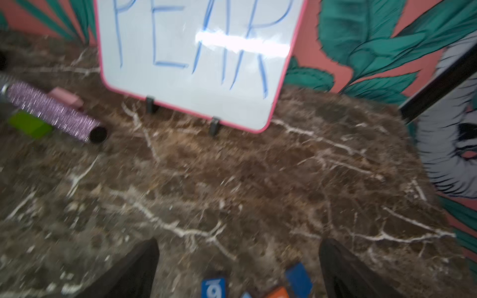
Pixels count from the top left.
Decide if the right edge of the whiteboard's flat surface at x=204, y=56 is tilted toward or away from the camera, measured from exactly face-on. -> Toward the camera.
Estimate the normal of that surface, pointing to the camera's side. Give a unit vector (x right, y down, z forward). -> (-0.13, 0.37, -0.92)
